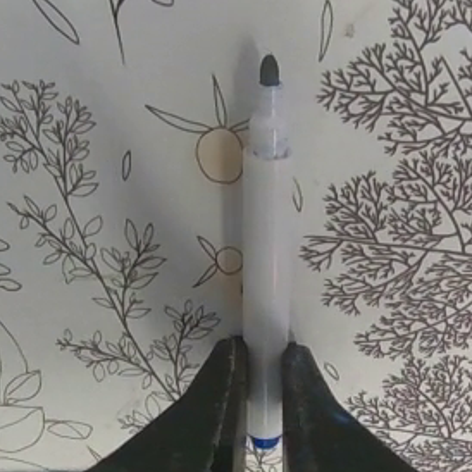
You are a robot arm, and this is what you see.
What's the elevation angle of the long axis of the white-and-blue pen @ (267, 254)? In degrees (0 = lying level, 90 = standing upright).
1 degree
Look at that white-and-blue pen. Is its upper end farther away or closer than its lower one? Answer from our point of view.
closer
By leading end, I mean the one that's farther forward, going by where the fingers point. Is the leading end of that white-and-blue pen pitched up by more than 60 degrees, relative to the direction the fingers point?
yes
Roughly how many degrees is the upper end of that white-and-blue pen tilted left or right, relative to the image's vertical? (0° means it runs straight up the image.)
0 degrees
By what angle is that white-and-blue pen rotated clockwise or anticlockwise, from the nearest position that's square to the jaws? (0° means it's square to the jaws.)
0 degrees
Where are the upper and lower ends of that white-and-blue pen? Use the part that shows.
(268, 55) and (265, 448)
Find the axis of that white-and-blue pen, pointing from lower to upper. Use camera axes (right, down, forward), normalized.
(-0.02, -0.89, -0.45)
